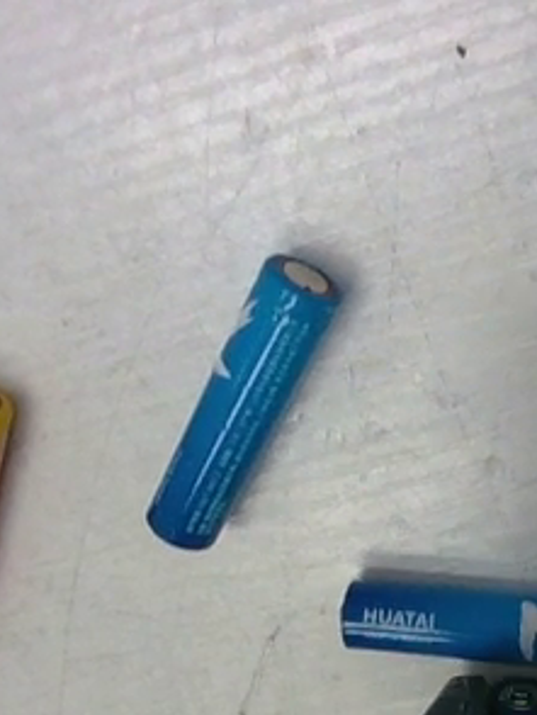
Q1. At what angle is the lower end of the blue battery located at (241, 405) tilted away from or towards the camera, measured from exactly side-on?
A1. Away by 28°.

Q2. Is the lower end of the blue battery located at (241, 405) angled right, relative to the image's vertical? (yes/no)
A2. No.

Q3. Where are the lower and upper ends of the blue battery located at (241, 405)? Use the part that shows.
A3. (174, 545) and (308, 264)

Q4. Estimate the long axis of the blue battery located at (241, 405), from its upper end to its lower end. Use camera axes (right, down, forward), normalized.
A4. (-0.40, 0.82, 0.41)

